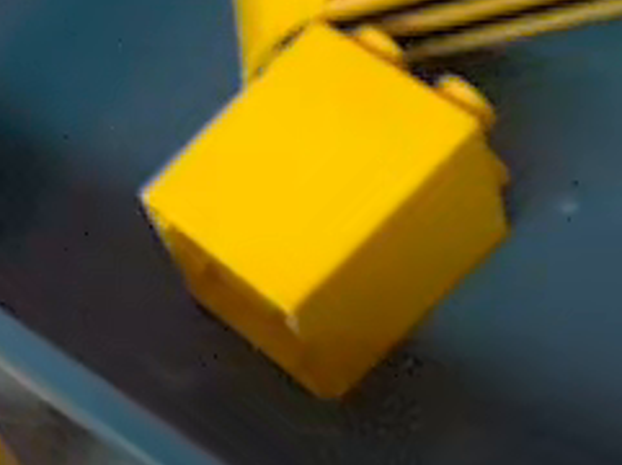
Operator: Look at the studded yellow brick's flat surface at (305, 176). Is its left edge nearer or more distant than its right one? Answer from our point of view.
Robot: More distant.
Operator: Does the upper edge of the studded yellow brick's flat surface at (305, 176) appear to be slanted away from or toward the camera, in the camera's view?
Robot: Away.
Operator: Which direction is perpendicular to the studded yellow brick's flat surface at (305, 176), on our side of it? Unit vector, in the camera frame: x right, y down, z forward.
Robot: (-0.20, -0.49, -0.85)
